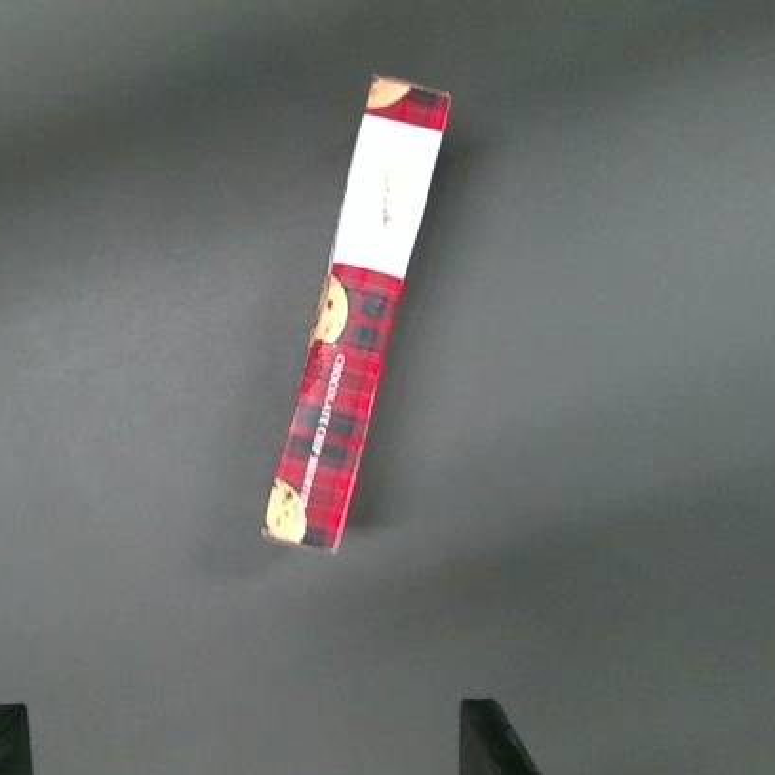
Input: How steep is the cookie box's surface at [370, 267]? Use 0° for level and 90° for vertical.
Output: 3 degrees
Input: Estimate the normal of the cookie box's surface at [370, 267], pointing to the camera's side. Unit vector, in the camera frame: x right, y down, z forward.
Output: x=0.10, y=-0.05, z=-0.99
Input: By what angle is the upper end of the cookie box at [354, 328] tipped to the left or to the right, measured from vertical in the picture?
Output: 14 degrees right
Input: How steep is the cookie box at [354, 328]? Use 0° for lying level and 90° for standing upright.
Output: 2 degrees
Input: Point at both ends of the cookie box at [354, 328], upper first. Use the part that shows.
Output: [413, 83] and [301, 547]
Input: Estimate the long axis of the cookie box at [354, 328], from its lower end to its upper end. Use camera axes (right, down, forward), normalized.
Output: x=0.23, y=-0.97, z=0.07
